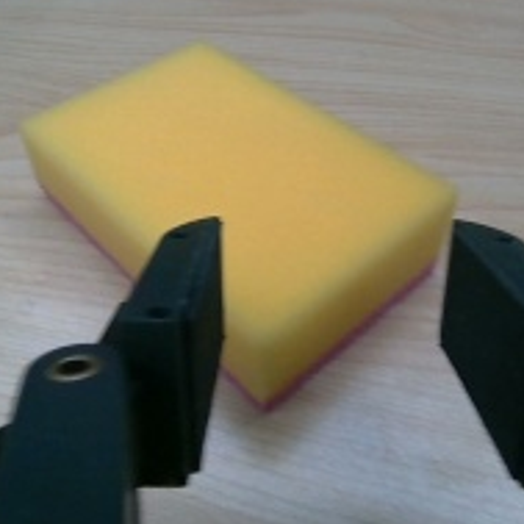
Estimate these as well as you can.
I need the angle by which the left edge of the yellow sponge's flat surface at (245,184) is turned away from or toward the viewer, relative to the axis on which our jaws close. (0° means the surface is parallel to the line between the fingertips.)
Away by 1°
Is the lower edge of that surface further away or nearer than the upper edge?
Nearer
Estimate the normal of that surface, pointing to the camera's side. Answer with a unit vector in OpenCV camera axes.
x=-0.03, y=-0.64, z=-0.77
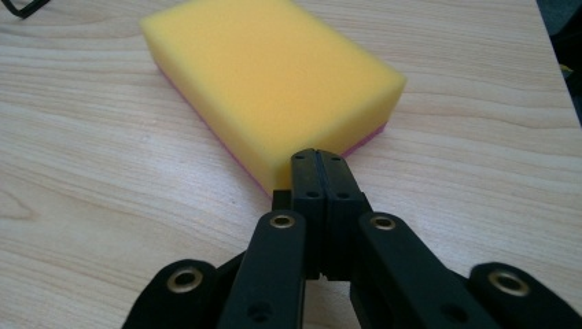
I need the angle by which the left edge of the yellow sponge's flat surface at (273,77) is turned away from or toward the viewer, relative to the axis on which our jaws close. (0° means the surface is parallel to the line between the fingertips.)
Toward by 1°
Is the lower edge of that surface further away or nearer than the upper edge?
Nearer
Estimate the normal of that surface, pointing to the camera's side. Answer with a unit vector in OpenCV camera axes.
x=0.03, y=-0.50, z=-0.87
